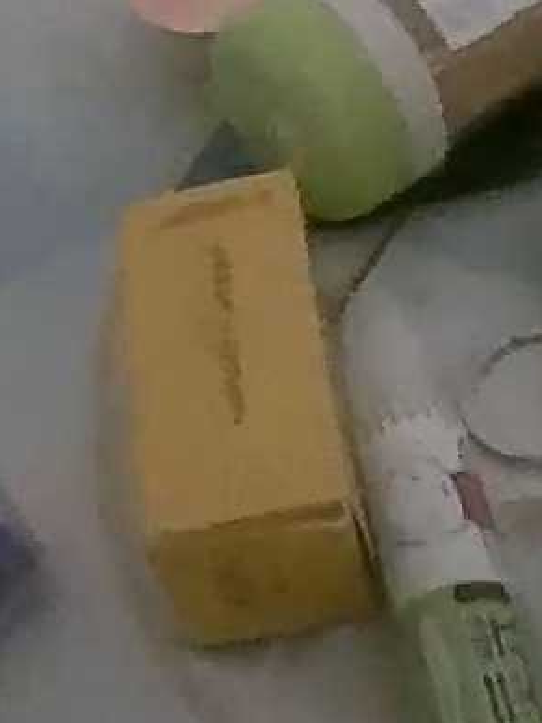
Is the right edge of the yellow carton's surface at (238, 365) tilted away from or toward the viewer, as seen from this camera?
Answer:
toward the viewer
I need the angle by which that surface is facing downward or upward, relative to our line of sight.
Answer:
39 degrees upward
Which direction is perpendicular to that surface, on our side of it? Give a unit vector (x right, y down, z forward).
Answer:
[-0.24, -0.61, -0.75]
